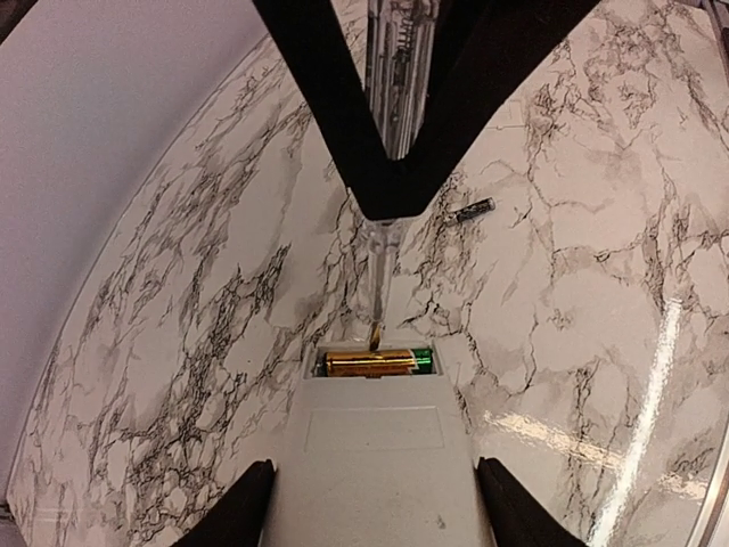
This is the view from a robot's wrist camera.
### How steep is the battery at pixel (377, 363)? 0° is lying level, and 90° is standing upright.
19 degrees

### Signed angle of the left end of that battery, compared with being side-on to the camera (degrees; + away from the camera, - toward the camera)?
-3

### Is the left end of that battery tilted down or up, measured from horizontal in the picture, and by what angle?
down by 2 degrees

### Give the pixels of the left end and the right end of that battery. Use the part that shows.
(321, 365) and (432, 361)

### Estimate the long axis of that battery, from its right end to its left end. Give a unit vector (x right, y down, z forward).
x=-1.00, y=0.02, z=-0.02

